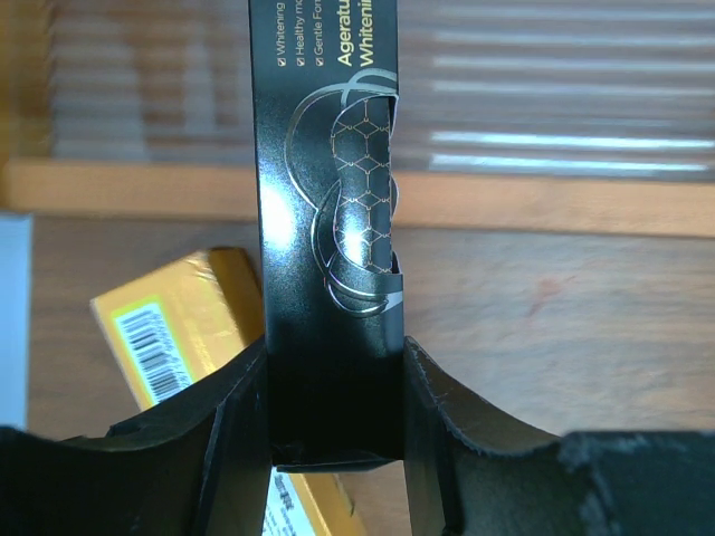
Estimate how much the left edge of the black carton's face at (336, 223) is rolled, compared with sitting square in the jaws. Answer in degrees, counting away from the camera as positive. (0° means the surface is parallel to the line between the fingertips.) -2
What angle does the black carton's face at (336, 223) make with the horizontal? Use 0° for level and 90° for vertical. 7 deg.
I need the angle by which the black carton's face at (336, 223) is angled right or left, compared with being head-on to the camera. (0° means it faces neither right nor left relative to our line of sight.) 0 deg.
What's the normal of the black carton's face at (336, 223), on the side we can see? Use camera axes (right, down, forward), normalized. [0.04, 0.06, -1.00]
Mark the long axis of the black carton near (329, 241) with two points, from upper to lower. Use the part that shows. (320, 0) and (338, 467)
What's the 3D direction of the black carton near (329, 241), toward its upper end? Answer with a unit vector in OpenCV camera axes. [-0.03, -1.00, -0.06]
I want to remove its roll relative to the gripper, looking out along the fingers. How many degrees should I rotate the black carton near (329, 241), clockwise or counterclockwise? Turn it clockwise by 3 deg.
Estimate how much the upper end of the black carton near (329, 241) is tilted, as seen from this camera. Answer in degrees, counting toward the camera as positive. 0
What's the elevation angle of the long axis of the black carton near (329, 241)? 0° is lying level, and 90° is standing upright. 3 deg.
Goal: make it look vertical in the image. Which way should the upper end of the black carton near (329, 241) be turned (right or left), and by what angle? Turn it right by 2 deg.
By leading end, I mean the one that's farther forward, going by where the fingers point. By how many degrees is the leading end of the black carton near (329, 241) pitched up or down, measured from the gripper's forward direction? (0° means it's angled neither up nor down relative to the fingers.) Up by 46 deg.
